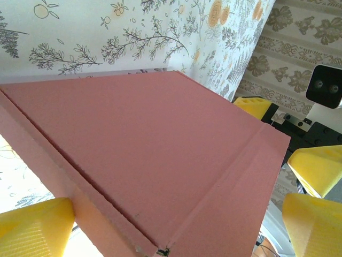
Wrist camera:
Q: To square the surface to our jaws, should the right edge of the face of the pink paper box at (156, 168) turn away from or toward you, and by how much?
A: Turn it toward me by 21 degrees.
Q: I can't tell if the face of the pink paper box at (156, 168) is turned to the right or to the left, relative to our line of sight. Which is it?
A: Right.
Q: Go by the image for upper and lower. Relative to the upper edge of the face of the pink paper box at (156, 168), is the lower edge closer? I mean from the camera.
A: Yes.
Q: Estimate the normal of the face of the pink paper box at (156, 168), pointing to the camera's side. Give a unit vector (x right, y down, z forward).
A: (0.33, -0.78, -0.53)
